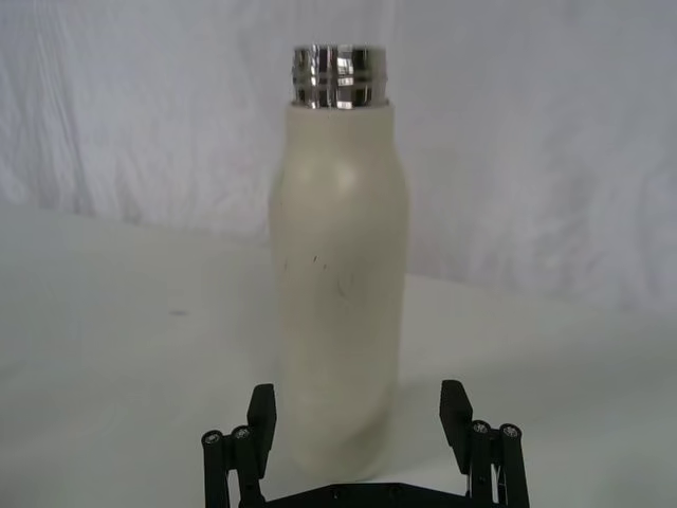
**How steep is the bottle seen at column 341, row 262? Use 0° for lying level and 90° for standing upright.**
84°.

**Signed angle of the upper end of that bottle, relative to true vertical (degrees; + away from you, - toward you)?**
6

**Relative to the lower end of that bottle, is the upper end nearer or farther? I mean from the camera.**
Nearer.

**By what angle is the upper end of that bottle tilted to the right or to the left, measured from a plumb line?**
2° right.

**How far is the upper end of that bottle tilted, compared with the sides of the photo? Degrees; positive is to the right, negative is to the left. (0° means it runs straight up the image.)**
1

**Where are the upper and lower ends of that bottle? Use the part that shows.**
column 346, row 46 and column 336, row 481

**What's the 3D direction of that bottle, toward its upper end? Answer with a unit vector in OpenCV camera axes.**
[0.02, -0.95, -0.33]

